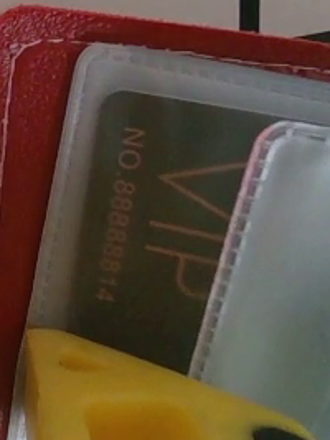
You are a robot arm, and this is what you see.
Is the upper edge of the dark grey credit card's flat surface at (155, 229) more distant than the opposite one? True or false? False.
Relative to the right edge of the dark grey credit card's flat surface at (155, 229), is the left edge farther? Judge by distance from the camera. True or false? True.
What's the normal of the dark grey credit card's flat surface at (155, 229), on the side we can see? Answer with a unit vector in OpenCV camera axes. x=-0.17, y=0.31, z=-0.94
